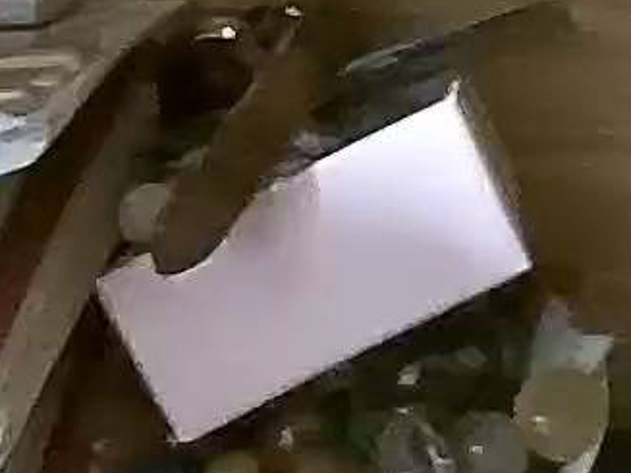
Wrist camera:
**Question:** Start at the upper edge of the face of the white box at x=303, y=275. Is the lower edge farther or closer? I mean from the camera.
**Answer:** Farther

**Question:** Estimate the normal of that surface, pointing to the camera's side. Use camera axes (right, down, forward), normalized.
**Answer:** x=-0.09, y=0.29, z=-0.95

